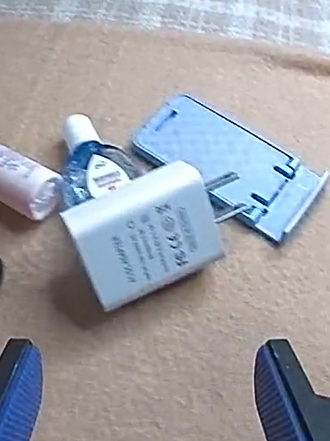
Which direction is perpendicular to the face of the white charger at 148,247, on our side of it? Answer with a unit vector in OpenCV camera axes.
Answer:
[0.32, 0.26, -0.91]
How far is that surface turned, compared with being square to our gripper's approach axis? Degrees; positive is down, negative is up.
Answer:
0
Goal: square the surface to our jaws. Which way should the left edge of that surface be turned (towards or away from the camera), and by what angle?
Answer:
turn it away from the camera by 17 deg
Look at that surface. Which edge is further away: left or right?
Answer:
right
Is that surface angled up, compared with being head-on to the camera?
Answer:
no
